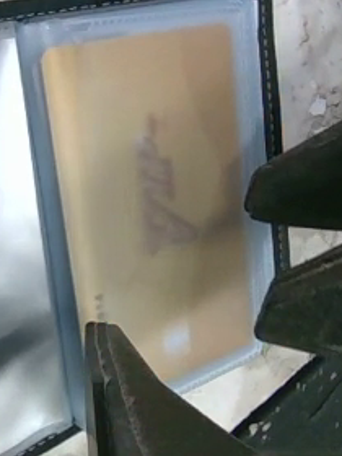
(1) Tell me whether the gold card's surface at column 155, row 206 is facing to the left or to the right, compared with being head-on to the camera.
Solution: right
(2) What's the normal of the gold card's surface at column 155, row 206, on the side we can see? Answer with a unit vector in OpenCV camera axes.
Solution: x=0.67, y=0.12, z=-0.73
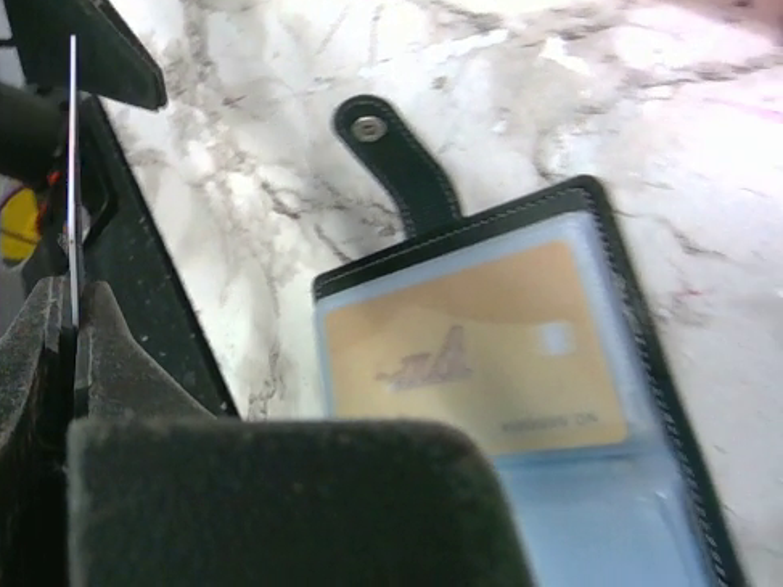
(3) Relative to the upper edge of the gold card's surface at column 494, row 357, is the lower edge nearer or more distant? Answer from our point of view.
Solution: nearer
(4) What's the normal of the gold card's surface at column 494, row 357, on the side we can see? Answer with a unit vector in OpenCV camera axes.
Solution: x=-0.57, y=-0.20, z=-0.80
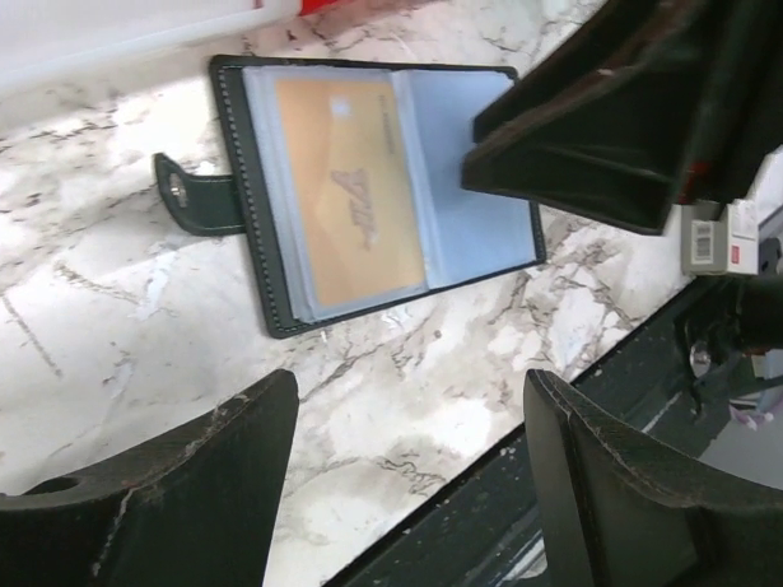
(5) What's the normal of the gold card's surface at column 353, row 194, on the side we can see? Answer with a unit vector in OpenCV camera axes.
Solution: x=0.56, y=0.00, z=-0.83
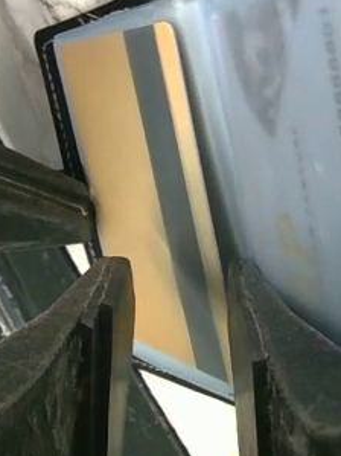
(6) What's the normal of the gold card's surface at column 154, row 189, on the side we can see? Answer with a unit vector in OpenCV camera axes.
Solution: x=-0.79, y=0.33, z=-0.51
